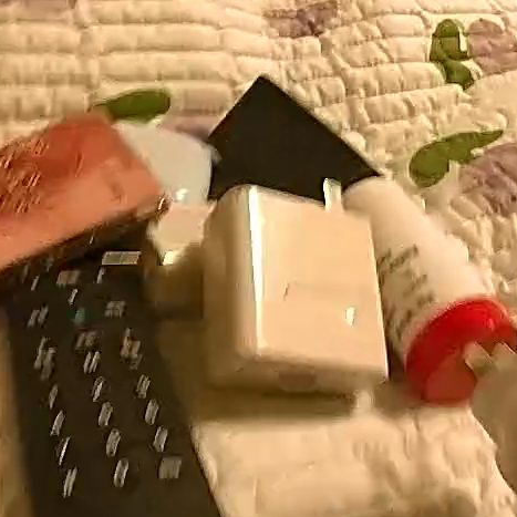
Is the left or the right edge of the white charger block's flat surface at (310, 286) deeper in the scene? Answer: Right.
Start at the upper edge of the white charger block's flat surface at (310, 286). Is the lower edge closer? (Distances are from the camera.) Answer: Yes.
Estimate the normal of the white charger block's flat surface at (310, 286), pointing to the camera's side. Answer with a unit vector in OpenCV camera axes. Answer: (0.45, -0.45, -0.77)
